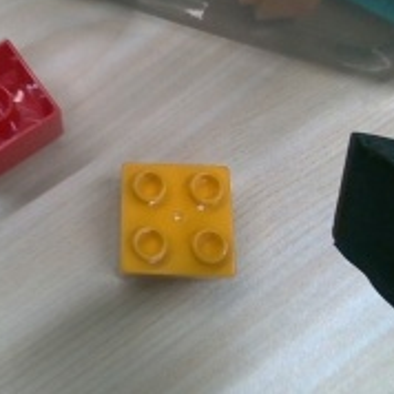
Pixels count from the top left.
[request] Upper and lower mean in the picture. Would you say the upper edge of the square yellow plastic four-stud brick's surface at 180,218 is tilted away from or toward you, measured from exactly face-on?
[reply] away from me
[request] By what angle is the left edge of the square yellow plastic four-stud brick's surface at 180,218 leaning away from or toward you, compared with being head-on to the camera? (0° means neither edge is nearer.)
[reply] 11° toward me
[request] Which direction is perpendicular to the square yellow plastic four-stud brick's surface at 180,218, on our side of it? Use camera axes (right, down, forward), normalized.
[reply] x=0.22, y=-0.21, z=-0.95
